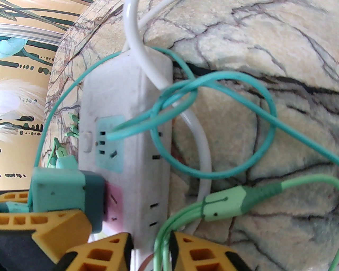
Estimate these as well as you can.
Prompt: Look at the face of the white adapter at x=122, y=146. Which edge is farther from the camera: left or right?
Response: left

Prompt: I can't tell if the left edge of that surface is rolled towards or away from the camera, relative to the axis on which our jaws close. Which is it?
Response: away

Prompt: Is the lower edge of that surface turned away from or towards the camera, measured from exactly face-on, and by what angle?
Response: towards by 1°

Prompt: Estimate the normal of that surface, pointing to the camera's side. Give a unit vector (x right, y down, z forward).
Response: [-0.59, -0.05, -0.81]

